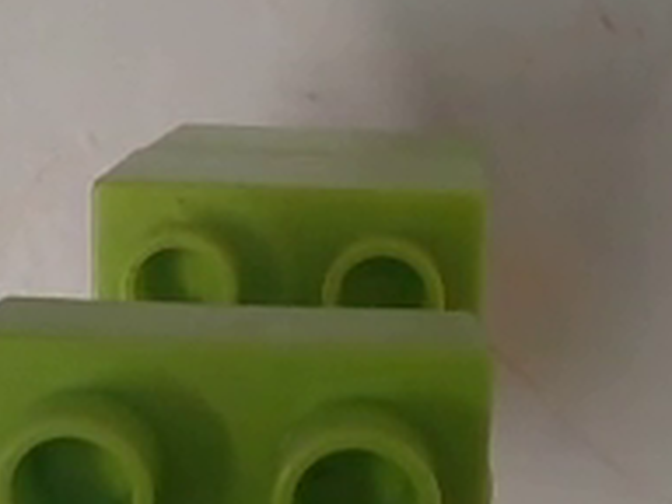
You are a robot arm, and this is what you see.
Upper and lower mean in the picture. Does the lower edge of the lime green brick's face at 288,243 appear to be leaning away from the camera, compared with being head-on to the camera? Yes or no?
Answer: yes
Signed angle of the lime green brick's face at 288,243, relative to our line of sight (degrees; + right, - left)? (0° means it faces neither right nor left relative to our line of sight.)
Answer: 0
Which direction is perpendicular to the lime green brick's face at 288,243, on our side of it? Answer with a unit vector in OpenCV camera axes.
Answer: [0.04, 0.17, -0.98]
